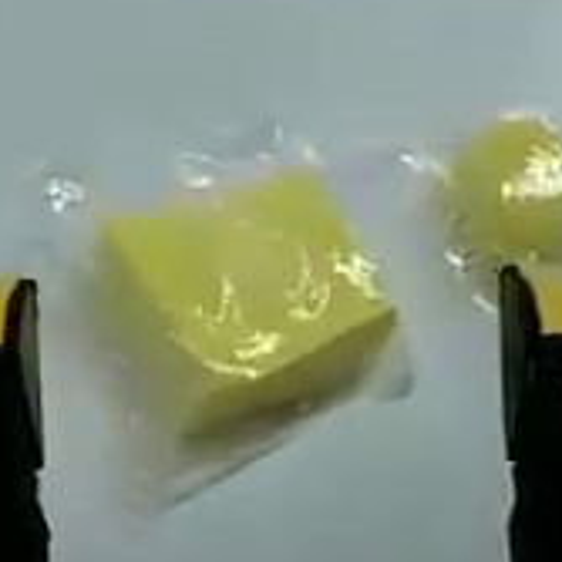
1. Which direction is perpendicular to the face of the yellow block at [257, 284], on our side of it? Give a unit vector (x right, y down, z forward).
x=0.33, y=-0.53, z=-0.78
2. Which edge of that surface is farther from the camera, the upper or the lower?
The upper edge
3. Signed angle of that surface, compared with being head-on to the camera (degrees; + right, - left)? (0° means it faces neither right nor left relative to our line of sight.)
21
